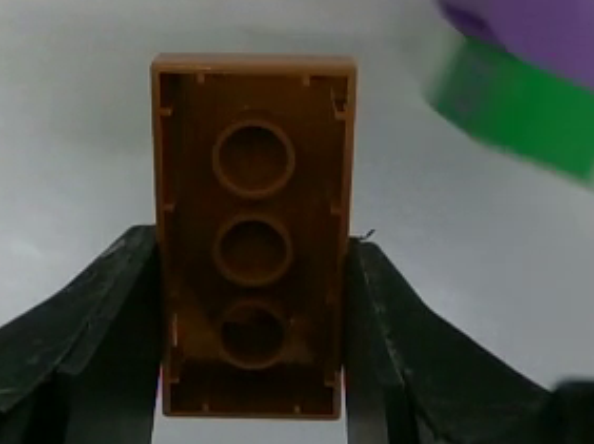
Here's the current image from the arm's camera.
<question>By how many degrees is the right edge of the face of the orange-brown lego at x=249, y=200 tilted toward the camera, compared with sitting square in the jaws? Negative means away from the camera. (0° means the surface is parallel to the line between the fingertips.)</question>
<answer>-2</answer>
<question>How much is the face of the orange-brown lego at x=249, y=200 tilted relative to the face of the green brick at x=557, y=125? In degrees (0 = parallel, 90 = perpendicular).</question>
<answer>8 deg</answer>
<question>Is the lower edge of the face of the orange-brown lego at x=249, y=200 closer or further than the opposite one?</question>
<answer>further</answer>
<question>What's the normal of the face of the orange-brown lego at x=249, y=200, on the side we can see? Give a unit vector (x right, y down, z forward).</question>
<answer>x=0.04, y=0.35, z=-0.94</answer>
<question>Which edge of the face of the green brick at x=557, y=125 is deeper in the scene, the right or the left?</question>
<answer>right</answer>
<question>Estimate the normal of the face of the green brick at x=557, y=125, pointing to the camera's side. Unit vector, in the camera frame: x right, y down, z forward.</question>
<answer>x=0.18, y=0.38, z=-0.91</answer>
